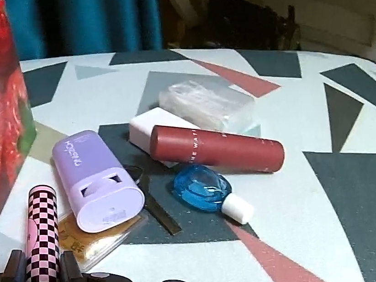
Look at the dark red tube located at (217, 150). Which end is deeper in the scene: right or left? right
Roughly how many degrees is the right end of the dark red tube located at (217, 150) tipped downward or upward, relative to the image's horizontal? down by 7°
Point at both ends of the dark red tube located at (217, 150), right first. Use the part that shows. (284, 159) and (150, 142)
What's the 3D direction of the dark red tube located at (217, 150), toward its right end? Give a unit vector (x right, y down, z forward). [0.94, 0.10, 0.34]
